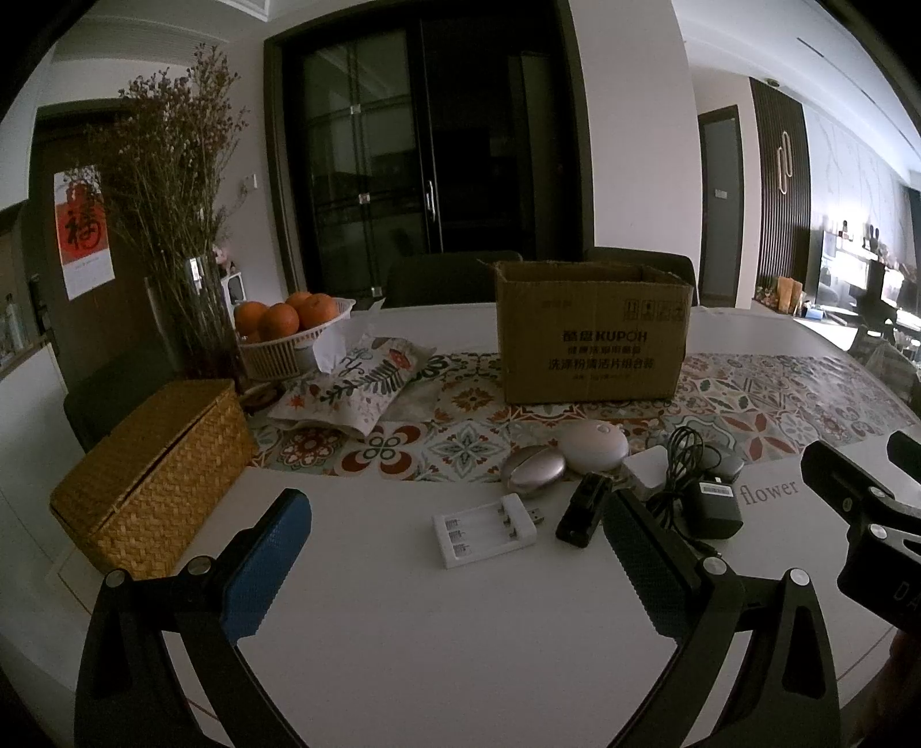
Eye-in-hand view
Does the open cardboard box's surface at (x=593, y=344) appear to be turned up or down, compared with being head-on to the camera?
Down
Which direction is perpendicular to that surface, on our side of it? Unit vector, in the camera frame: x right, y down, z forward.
(-0.07, 0.48, -0.88)
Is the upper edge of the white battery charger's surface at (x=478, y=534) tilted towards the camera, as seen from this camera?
No
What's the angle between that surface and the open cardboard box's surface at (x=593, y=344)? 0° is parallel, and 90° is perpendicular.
88°
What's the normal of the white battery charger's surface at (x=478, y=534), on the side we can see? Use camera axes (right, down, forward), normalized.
(-0.01, -0.86, -0.51)
